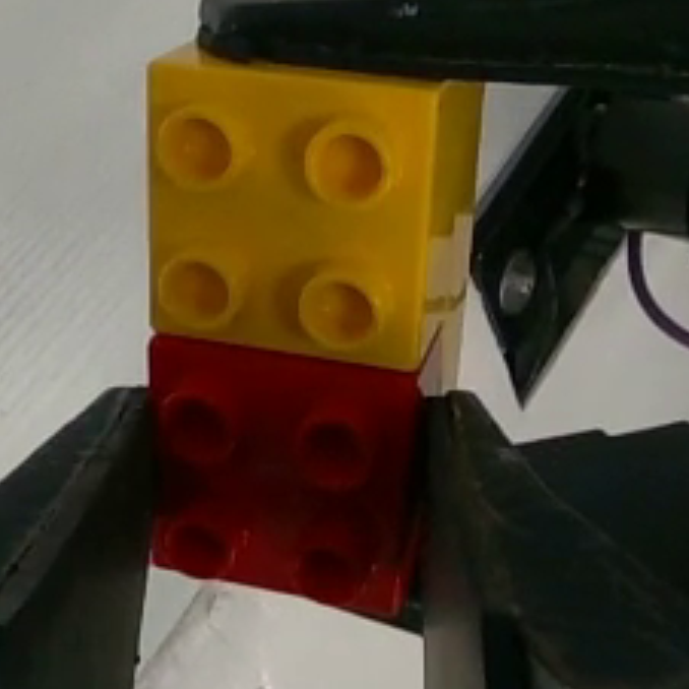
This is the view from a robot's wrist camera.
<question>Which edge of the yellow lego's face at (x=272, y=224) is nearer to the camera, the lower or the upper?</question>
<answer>upper</answer>
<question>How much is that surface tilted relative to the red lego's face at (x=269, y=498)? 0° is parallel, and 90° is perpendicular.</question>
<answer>4°</answer>
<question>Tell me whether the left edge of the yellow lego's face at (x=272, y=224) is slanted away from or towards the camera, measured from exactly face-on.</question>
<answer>away</answer>
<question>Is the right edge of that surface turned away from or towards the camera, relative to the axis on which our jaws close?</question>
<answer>towards</answer>
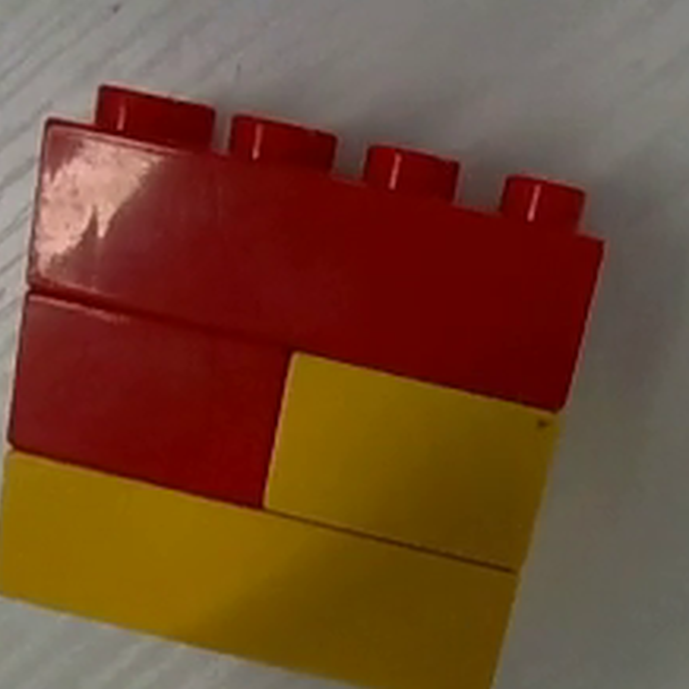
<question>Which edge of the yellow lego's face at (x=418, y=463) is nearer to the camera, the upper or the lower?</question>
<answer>upper</answer>
